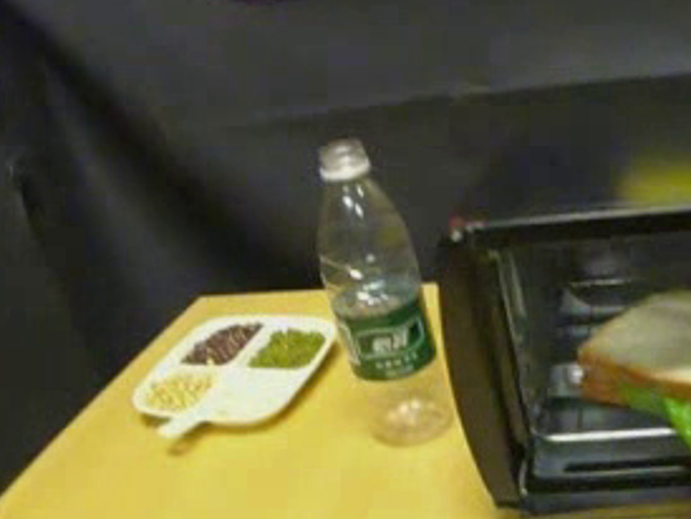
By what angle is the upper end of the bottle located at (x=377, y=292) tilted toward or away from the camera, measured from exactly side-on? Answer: toward by 12°
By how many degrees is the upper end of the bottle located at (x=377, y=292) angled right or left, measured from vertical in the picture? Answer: left by 15°
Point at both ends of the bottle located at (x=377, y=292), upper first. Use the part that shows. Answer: (x=341, y=141) and (x=420, y=441)
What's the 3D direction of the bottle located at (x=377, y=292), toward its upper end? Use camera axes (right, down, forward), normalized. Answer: (-0.23, -0.96, -0.14)
